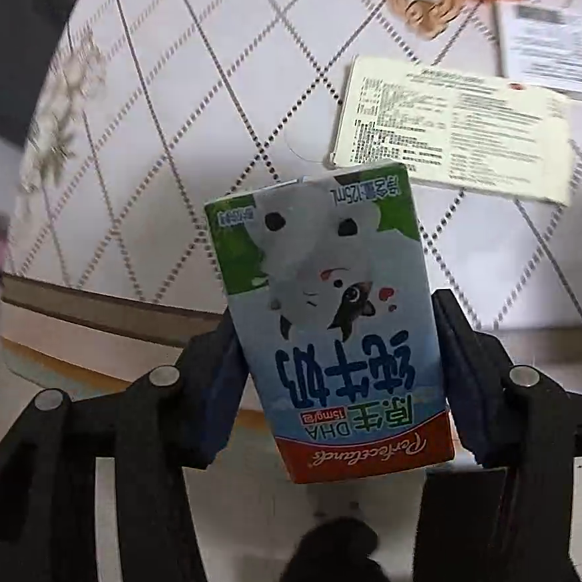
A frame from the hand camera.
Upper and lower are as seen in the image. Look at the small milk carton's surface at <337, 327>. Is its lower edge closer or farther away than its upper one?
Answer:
farther away
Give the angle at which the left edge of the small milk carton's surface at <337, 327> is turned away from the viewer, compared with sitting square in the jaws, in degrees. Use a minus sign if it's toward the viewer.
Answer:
2
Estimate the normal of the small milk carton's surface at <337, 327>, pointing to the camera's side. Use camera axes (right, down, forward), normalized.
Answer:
(-0.14, 0.24, -0.96)
